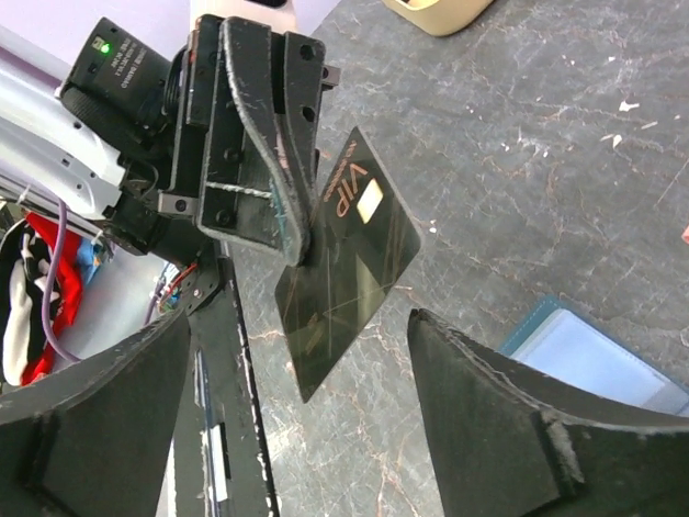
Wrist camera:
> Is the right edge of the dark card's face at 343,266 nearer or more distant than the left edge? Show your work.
Normal (right, down, forward): [-0.80, -0.10, -0.59]
Result: Nearer
